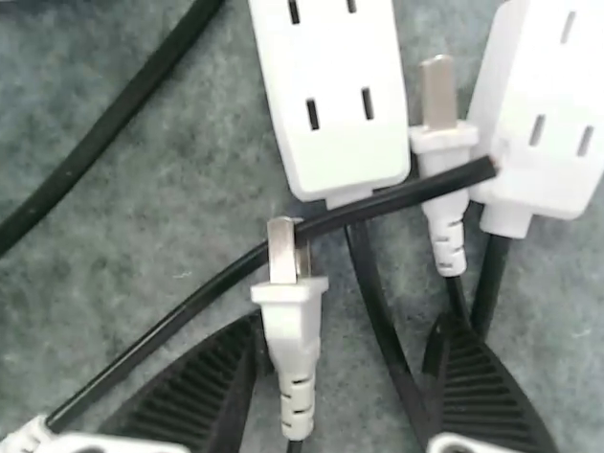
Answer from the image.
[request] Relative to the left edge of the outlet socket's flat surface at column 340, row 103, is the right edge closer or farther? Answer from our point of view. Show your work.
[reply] Normal (right, down, forward): x=0.09, y=0.20, z=-0.98
Result: Farther.
